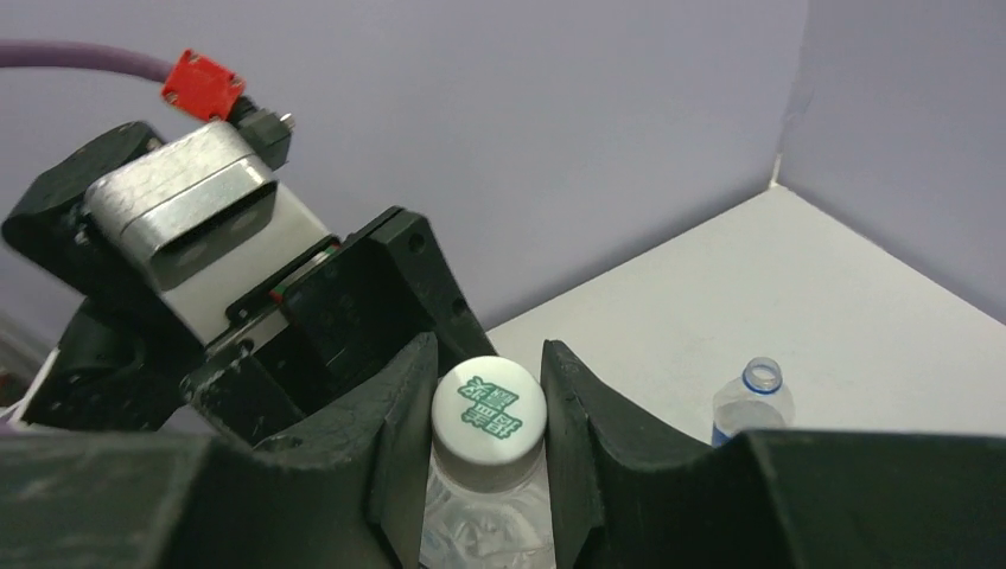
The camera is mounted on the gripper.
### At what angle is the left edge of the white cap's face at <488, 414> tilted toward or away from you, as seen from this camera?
3 degrees away

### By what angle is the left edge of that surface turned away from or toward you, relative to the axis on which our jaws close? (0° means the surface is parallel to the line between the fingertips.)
2 degrees away

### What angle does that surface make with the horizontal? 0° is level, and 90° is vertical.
13 degrees

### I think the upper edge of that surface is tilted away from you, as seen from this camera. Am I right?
yes

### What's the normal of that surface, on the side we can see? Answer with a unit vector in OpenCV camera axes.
[-0.02, -0.56, -0.83]

